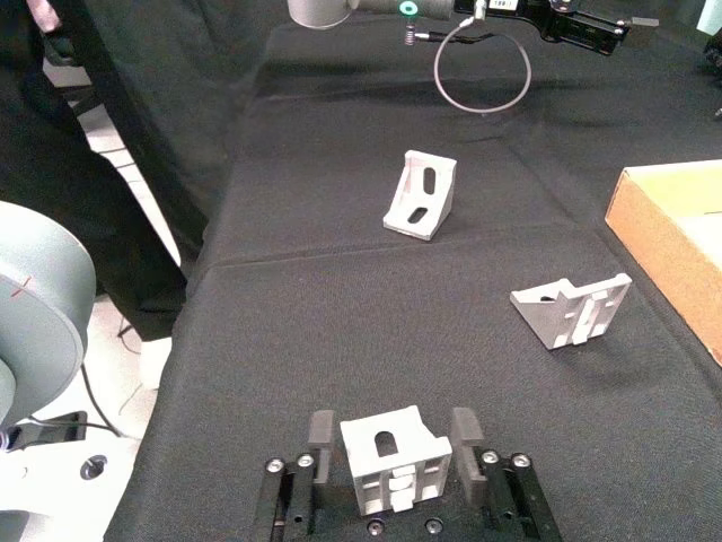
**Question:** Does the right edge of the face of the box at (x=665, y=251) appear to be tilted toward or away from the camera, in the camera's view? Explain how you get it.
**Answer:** Normal (right, down, forward): (-1.00, 0.09, -0.02)
Result: Toward the camera.

